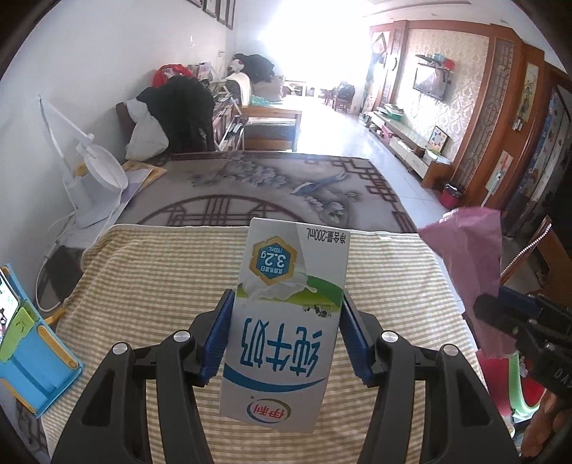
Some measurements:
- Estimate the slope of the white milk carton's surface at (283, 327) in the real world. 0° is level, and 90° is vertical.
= 30°
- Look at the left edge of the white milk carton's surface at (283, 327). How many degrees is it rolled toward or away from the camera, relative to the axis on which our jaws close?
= 4° away from the camera
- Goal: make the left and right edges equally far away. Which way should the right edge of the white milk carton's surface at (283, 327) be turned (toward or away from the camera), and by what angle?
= turn it 3° away from the camera
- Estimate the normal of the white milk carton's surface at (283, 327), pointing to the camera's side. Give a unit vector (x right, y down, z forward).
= x=-0.05, y=-0.27, z=-0.96
